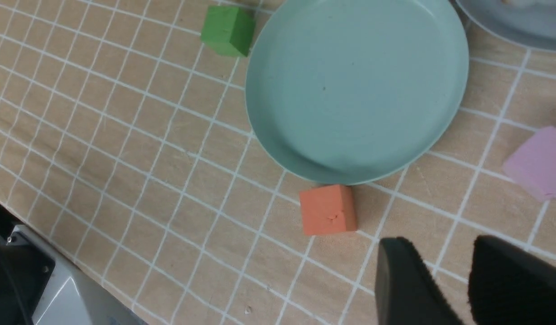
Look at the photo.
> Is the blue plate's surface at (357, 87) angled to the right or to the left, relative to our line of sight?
to the left
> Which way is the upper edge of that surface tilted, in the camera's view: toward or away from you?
away from me
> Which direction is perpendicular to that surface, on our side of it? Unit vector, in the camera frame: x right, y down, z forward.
(-0.42, -0.17, -0.89)
